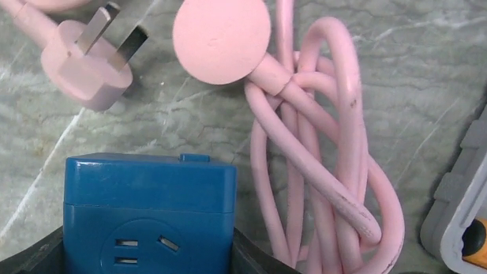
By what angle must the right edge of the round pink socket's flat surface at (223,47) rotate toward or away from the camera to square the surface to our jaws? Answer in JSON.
{"turn": "away", "degrees": 7}
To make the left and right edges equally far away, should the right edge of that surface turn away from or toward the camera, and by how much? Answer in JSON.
{"turn": "toward", "degrees": 2}
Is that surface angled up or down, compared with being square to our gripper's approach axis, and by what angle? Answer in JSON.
{"direction": "up", "degrees": 24}
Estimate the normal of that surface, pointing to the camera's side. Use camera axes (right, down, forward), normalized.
[0.09, 0.30, -0.95]
